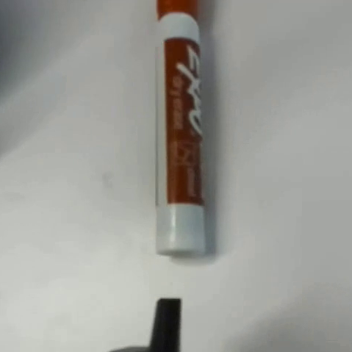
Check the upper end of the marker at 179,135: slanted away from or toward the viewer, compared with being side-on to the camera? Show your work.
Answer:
Ends: upper 179,0; lower 179,256
Axis, lower to upper (right, down, forward): x=0.00, y=-0.96, z=0.27
Result: Away.
